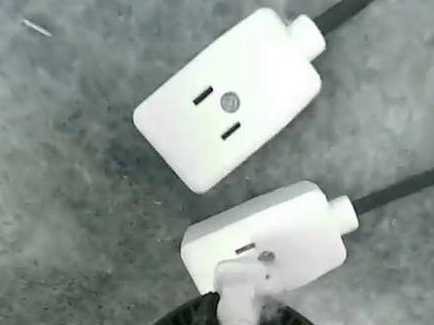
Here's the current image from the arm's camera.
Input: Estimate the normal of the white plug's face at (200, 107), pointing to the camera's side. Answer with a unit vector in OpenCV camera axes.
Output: x=-0.01, y=0.09, z=-1.00
